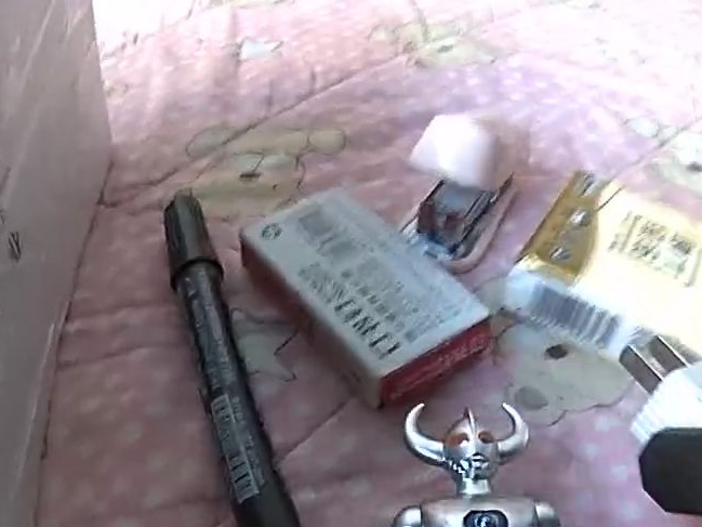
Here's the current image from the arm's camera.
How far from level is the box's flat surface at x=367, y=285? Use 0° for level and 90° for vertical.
5°.

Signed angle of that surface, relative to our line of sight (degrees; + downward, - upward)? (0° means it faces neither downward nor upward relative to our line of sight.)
-42

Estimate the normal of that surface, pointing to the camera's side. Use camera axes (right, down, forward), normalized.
x=-0.09, y=-0.69, z=-0.72

